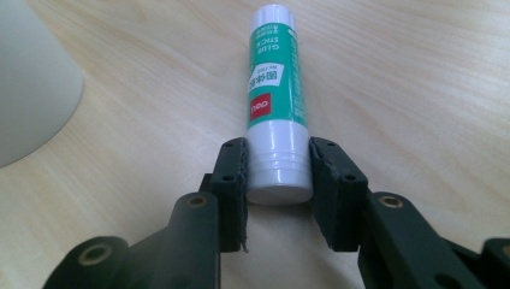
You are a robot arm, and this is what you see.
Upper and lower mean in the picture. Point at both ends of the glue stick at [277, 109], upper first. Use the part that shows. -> [271, 5] and [282, 203]
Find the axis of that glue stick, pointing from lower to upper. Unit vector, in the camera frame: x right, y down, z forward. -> x=-0.01, y=-0.91, z=0.42
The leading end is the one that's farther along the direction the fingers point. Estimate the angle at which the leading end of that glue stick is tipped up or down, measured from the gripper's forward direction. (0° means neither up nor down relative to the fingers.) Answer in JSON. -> {"direction": "up", "degrees": 48}
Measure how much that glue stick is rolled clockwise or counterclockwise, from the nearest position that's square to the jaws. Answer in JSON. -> {"direction": "counterclockwise", "degrees": 1}
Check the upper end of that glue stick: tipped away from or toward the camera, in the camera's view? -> away
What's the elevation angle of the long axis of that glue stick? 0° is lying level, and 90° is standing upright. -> 4°
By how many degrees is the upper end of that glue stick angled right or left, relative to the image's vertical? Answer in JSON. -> {"direction": "left", "degrees": 3}
